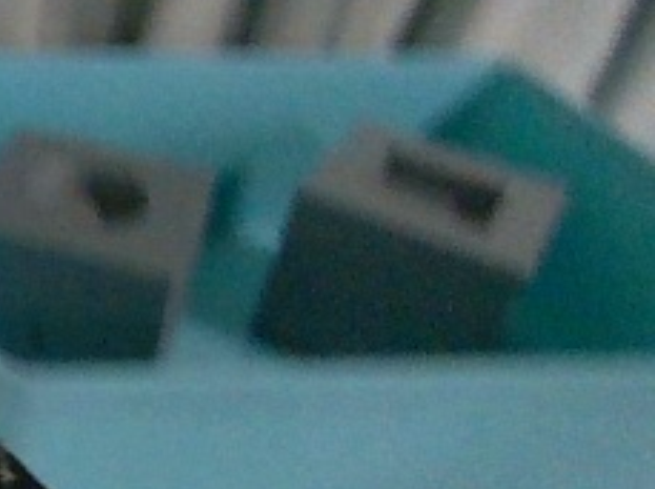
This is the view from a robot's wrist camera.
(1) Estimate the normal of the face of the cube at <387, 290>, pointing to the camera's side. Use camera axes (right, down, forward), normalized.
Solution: (-0.28, 0.40, -0.87)
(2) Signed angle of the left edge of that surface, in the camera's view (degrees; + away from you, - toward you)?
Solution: 16
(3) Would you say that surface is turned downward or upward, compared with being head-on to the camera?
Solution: Downward.
